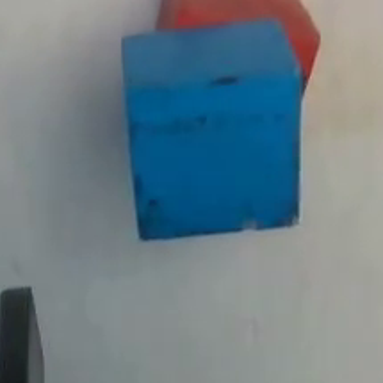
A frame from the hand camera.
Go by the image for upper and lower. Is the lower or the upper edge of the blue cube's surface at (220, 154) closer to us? the upper edge
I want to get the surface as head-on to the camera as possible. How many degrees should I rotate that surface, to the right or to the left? turn it 4° to the left
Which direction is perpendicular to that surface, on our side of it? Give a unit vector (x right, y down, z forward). x=0.05, y=0.39, z=-0.92
